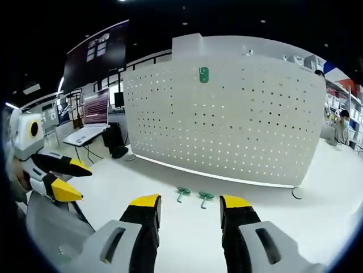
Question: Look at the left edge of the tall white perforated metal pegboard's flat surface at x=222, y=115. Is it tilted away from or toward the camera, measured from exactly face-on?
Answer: Away from the camera

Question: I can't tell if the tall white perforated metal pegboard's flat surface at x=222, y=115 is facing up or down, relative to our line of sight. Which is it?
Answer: Down

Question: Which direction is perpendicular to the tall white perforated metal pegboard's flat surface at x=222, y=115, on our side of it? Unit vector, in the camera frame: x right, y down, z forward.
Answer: x=-0.45, y=0.33, z=-0.83

